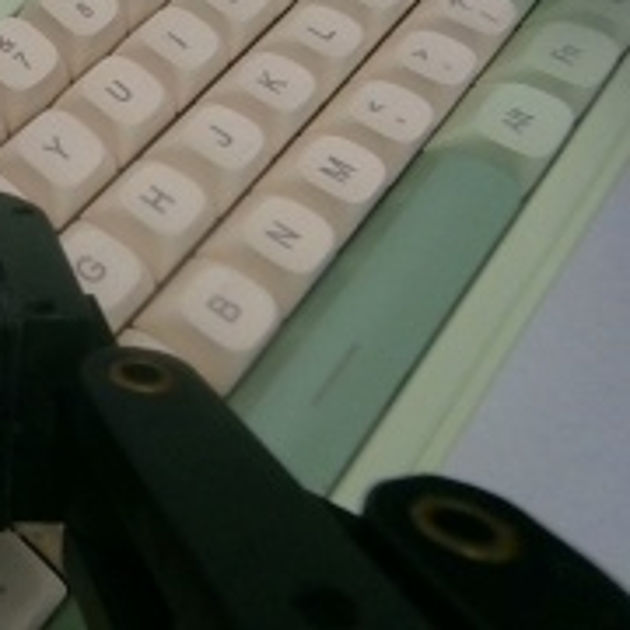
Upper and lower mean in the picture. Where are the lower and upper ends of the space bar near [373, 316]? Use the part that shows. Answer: [270, 459] and [485, 160]
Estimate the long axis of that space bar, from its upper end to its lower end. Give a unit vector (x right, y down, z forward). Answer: (-0.45, 0.65, -0.61)
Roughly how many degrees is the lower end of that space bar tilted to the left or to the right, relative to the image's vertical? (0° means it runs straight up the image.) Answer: to the left by 36°
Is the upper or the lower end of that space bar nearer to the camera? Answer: the lower end
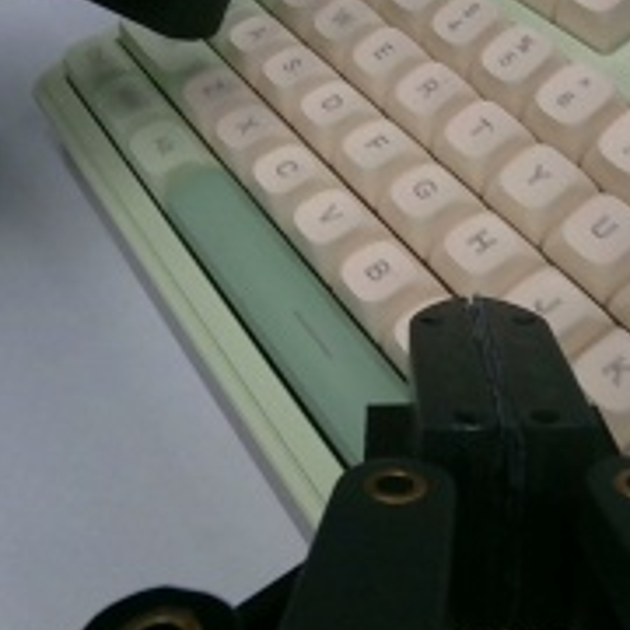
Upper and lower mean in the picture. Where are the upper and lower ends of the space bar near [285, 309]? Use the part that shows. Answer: [182, 173] and [384, 440]
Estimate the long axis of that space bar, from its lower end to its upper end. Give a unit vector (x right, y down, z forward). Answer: (-0.50, -0.64, 0.59)
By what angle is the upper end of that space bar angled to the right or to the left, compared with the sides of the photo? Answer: to the left by 37°
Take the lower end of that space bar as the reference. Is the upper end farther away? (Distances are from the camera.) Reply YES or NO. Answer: YES
